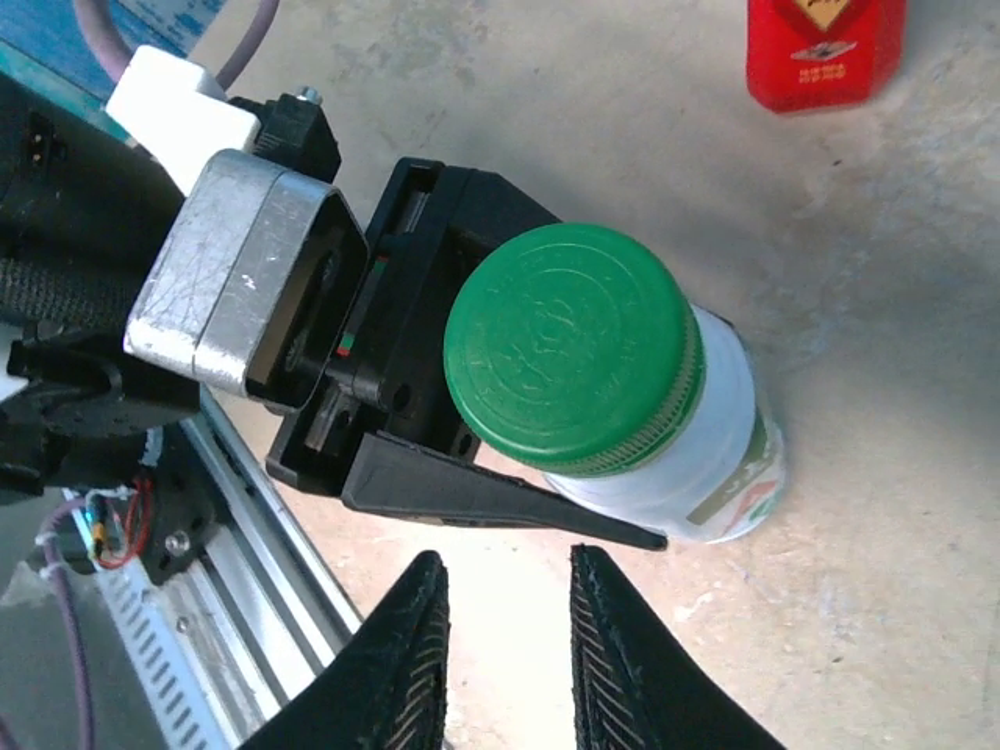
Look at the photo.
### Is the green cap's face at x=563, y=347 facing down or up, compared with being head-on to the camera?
Up.

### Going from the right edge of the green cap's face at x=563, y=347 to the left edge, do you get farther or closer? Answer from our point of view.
Farther.

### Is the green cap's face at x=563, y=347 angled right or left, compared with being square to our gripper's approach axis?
Left.

